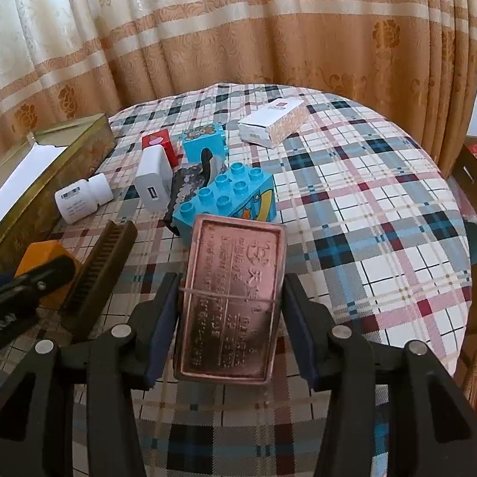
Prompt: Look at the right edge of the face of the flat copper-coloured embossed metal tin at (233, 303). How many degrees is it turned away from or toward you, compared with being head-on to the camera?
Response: 4 degrees away from me.

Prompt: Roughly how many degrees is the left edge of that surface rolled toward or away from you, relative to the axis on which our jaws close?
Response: 3 degrees toward me.

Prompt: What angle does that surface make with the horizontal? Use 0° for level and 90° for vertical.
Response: 35 degrees.

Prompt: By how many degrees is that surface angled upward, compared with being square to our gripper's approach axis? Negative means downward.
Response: 34

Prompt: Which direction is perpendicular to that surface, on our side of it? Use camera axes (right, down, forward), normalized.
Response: x=0.08, y=-0.22, z=-0.97

